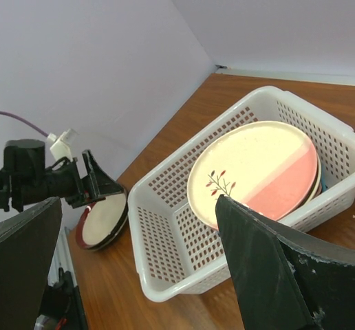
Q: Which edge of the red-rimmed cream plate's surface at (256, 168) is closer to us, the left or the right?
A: the right edge
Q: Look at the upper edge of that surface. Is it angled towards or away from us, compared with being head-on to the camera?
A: away
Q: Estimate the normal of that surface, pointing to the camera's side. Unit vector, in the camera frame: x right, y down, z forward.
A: (-0.57, -0.56, -0.61)
